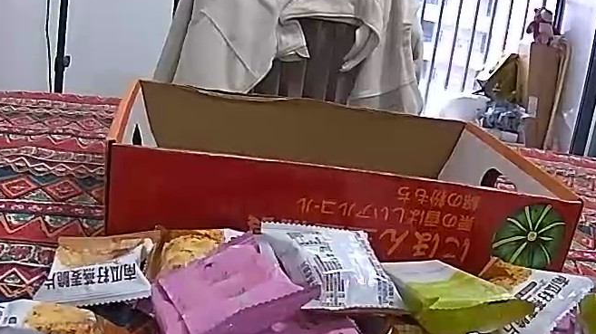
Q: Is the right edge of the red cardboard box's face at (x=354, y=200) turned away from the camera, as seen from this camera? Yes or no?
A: Yes.
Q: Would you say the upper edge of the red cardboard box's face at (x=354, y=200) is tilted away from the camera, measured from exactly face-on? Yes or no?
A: No.
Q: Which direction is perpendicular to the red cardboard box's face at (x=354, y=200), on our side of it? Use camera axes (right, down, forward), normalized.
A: [0.15, 0.34, -0.93]
